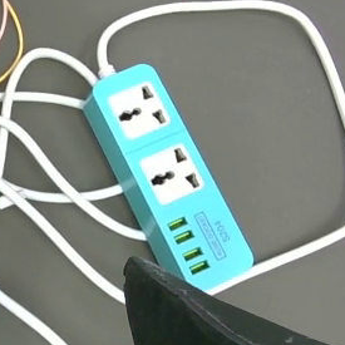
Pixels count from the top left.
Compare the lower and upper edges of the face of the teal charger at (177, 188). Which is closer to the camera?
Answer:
Lower.
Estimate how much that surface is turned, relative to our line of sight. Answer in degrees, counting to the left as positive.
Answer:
-20
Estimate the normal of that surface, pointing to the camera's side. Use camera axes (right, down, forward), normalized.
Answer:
[0.33, -0.25, -0.91]
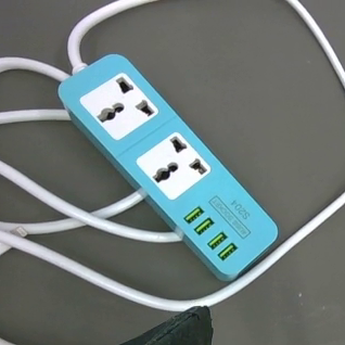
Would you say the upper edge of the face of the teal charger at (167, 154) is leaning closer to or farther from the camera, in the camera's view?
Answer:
Farther.
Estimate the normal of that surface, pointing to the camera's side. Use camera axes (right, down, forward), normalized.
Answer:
[-0.06, -0.33, -0.94]
